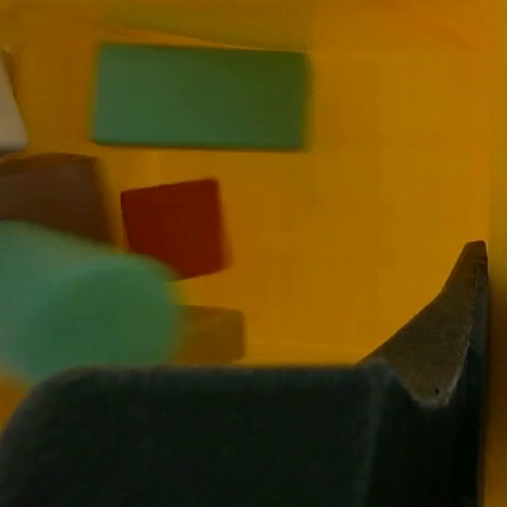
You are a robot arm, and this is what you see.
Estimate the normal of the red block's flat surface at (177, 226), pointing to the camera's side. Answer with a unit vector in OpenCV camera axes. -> [0.04, 0.03, -1.00]
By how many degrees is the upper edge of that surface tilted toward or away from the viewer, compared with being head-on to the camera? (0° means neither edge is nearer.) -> 0 degrees
